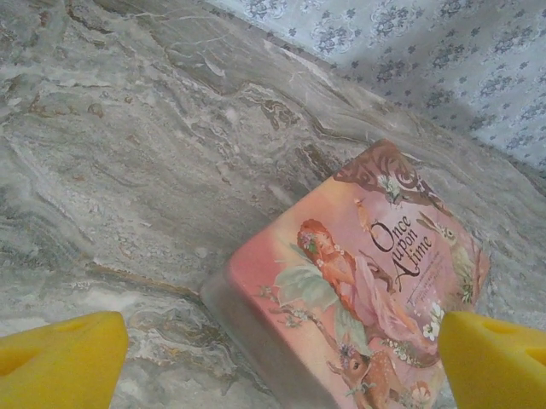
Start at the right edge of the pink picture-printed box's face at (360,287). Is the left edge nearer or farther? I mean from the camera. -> Nearer.
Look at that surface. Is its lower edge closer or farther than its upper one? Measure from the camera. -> Closer.
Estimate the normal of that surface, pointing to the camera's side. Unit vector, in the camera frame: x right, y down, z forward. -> [0.44, -0.43, -0.79]
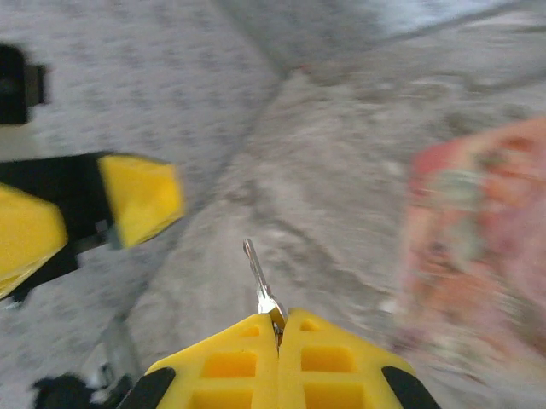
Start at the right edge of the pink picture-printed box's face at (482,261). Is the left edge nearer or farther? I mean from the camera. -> Farther.
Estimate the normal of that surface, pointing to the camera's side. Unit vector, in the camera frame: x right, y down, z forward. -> [-0.65, -0.53, -0.55]
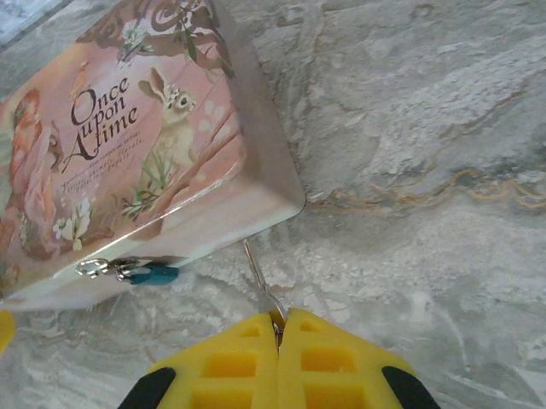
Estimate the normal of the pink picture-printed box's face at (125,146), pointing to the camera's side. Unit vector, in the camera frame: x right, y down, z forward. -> [-0.42, -0.19, -0.89]
